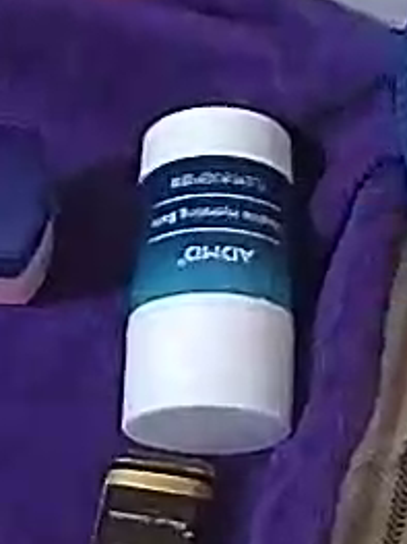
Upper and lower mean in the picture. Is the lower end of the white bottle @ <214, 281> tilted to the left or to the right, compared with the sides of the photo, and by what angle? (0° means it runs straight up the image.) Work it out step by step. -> Ends: lower <207, 455>; upper <219, 106>
Result: left by 2 deg
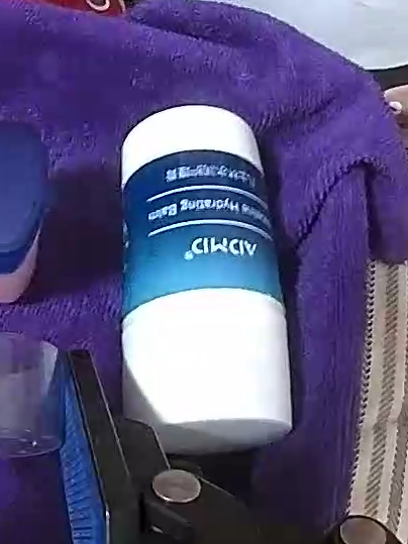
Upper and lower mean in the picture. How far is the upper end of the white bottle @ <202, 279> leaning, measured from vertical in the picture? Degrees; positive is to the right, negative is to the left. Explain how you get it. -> Ends: upper <182, 105>; lower <211, 453>
Result: -5
